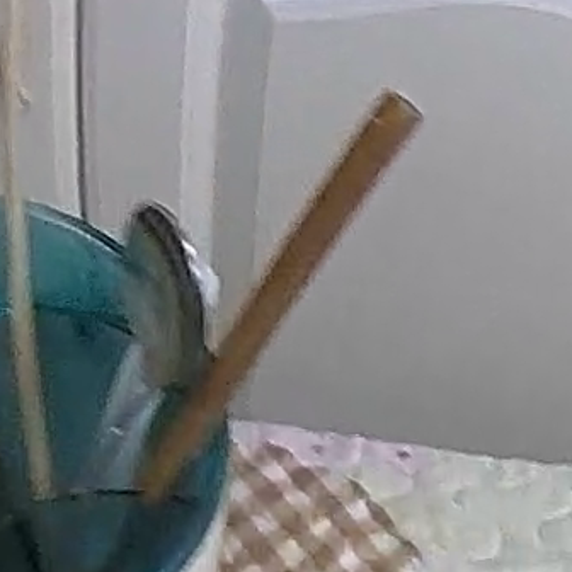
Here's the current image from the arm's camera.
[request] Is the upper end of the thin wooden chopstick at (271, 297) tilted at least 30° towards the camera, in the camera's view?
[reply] No
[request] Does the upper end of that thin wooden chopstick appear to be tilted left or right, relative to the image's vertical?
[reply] Right
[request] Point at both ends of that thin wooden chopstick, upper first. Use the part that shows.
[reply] (407, 100) and (146, 501)
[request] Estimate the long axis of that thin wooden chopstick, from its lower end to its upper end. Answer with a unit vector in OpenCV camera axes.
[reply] (0.54, -0.80, -0.25)
